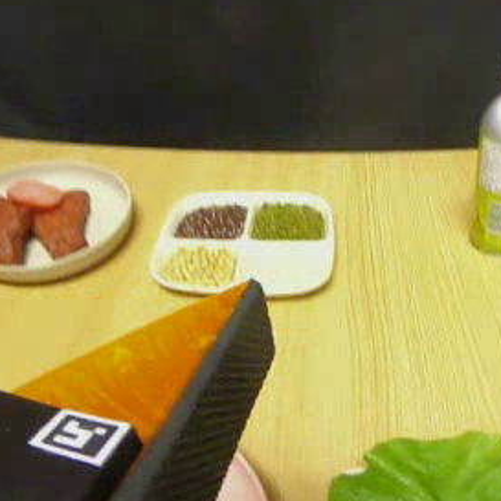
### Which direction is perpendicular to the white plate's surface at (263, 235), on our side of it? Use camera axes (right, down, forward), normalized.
(-0.09, -0.73, -0.68)

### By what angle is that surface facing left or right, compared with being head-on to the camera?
Left by 7°.

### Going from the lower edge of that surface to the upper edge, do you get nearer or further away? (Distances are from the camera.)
Further away.

